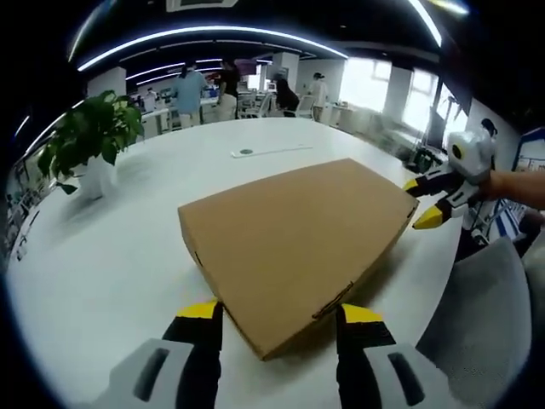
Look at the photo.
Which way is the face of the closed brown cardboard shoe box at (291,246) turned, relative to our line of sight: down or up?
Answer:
up
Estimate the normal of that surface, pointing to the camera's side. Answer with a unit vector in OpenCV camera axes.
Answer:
(0.06, -0.79, -0.61)
